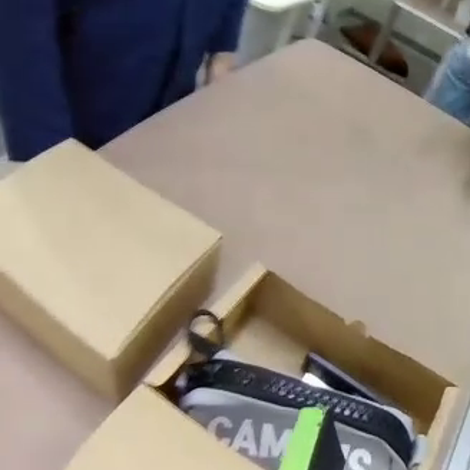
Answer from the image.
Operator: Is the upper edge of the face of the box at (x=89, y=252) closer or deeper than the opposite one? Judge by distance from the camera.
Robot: deeper
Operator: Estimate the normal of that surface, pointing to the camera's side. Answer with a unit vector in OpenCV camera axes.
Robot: [0.15, -0.66, -0.74]
